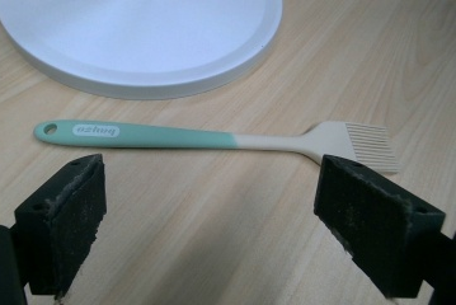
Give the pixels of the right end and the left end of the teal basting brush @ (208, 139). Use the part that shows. (401, 147) and (33, 132)
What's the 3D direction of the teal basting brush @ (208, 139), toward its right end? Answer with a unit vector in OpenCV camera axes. [0.97, 0.04, 0.22]
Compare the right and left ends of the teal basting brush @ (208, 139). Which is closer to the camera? Left.
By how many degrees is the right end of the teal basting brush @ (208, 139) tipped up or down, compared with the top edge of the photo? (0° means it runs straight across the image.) Down by 2 deg.
